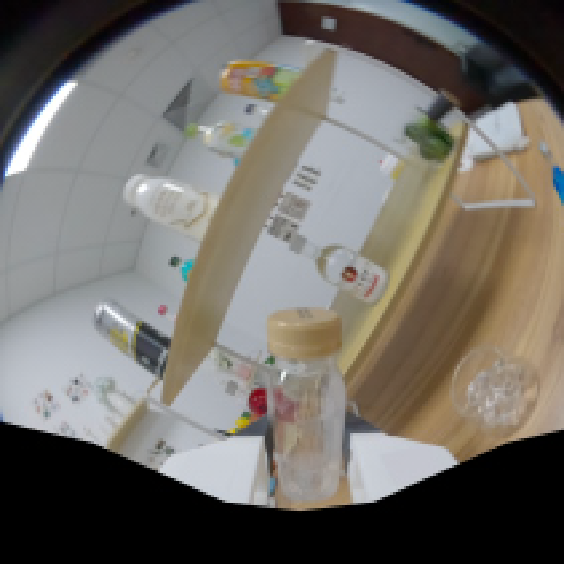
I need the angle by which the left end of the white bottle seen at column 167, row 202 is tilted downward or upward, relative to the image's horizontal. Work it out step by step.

Ends: left column 125, row 185; right column 210, row 220
Result: Upward by 22 degrees

